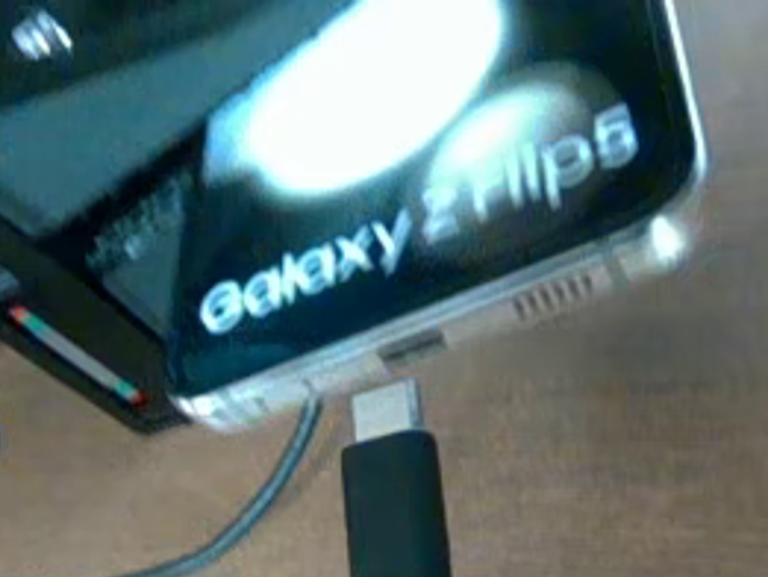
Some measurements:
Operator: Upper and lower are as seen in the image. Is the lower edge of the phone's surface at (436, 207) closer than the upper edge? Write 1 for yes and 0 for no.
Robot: 1
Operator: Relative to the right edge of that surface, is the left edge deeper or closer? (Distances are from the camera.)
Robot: Deeper
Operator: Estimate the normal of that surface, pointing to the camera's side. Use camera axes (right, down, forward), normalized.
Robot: x=-0.51, y=-0.51, z=-0.69
